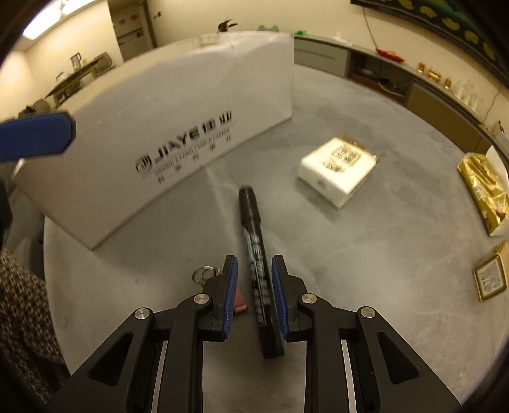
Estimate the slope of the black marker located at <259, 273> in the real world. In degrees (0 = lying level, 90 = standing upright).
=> 1°.
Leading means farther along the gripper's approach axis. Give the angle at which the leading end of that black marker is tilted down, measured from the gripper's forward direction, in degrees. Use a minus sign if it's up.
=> -42
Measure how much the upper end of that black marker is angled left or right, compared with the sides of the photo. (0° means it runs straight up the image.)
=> Left by 9°.
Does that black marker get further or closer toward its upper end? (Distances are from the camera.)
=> Further.
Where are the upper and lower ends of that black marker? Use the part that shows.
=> <245, 186> and <273, 358>
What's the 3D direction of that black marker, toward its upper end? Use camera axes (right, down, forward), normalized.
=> [-0.14, -0.82, 0.56]
